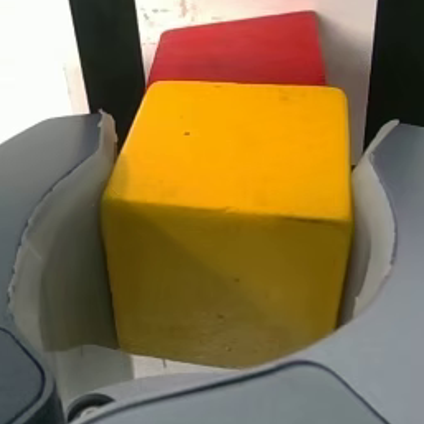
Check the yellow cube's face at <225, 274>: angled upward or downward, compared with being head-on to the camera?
downward
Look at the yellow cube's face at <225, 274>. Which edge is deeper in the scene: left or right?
the left edge
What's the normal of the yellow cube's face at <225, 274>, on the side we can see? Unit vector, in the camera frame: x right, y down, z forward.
[-0.14, 0.54, -0.83]
